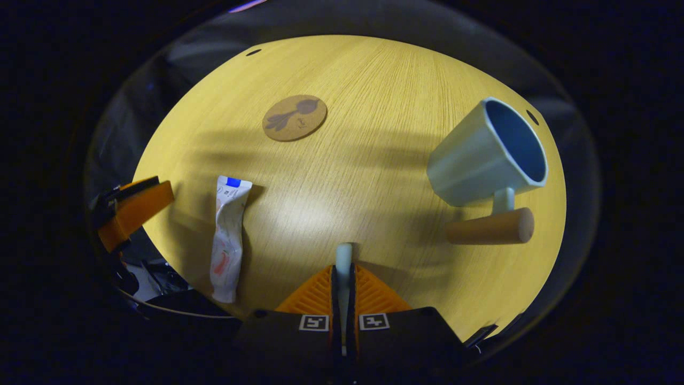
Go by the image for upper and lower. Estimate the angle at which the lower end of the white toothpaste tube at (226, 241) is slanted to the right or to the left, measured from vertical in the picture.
left by 4 degrees

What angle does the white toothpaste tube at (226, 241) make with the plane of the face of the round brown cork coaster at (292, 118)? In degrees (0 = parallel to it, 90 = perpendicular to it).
3 degrees

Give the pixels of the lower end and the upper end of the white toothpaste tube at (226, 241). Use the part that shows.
(228, 303) and (237, 178)

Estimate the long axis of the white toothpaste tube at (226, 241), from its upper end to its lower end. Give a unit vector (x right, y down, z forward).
x=-0.18, y=0.97, z=-0.14

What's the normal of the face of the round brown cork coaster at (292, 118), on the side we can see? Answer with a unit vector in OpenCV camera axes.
x=-0.06, y=-0.21, z=-0.98

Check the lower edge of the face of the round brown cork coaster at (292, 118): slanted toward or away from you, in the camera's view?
toward

